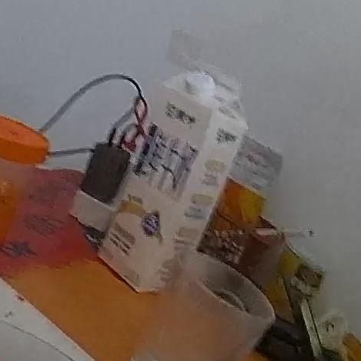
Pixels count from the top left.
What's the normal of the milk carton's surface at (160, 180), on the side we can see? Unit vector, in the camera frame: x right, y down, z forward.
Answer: x=-0.55, y=-0.11, z=-0.83
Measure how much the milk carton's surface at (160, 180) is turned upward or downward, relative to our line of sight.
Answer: 7° up.
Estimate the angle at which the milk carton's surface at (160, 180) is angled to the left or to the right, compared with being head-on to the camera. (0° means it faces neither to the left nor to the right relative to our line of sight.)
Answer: 36° left.
